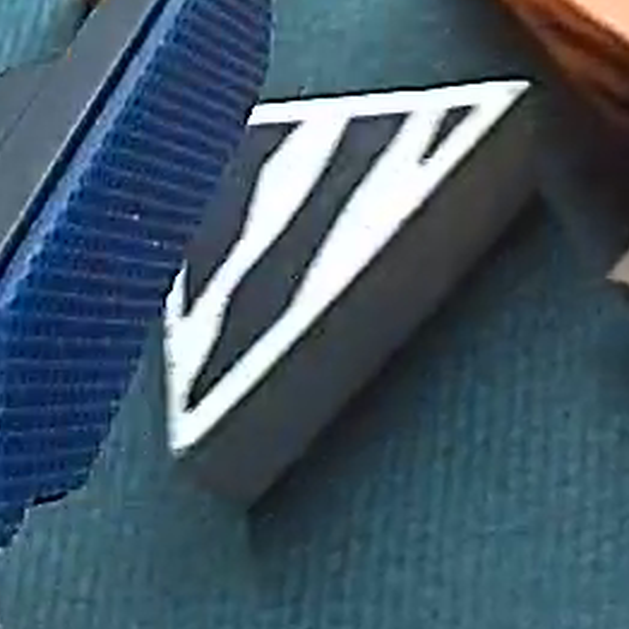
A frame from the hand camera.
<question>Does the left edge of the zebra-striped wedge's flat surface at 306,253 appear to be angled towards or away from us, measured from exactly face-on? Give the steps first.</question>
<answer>Normal (right, down, forward): (-0.19, -0.31, -0.93)
Result: away</answer>
